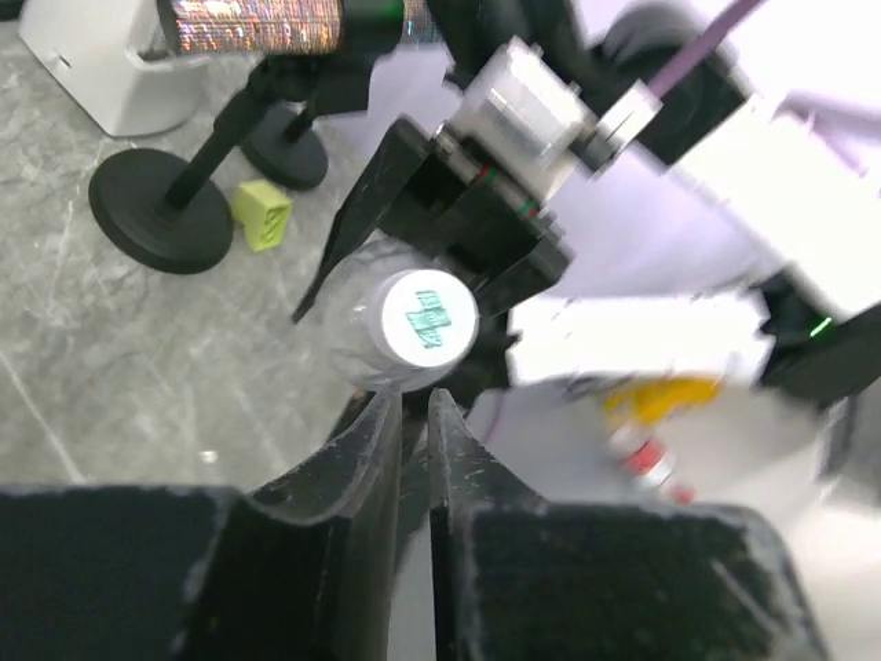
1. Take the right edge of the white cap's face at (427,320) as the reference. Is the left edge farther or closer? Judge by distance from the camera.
closer
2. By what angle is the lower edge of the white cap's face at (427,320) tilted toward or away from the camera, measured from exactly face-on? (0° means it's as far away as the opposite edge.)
1° toward the camera
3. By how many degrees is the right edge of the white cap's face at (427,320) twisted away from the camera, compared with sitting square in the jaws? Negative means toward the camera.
18
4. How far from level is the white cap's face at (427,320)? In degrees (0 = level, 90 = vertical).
40°
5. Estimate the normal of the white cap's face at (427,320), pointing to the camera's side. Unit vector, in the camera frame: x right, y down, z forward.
[0.31, 0.00, -0.95]
